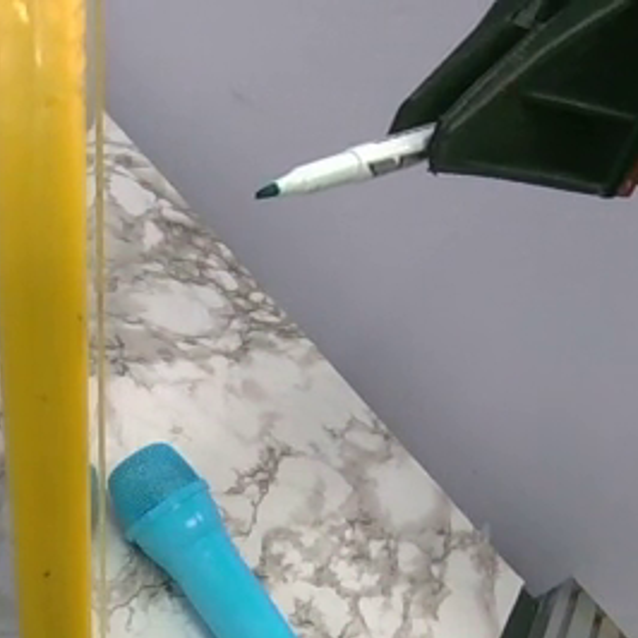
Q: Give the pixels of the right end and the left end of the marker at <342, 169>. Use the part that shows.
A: <435, 142> and <254, 195>
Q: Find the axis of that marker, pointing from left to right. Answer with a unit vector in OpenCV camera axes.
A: [0.77, -0.26, 0.59]
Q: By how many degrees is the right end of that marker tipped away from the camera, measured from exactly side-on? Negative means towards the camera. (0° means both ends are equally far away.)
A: 40
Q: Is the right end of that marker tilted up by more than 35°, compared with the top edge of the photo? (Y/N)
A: N
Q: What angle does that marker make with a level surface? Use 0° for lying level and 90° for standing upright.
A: 28°.
